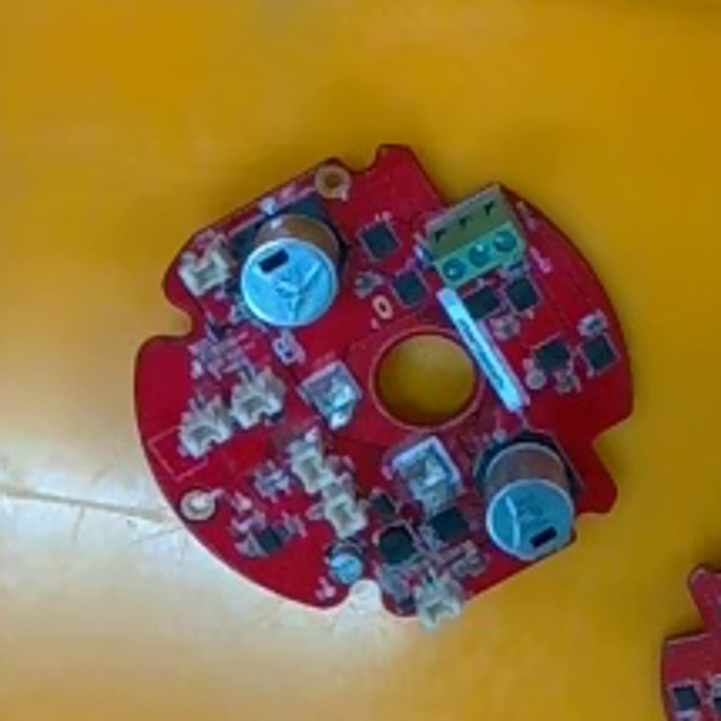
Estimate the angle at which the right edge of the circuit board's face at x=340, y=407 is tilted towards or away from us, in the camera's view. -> Towards by 2 deg
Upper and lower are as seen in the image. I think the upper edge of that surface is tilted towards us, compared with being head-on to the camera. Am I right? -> Yes
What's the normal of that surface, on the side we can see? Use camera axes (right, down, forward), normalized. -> [-0.03, 0.40, -0.92]
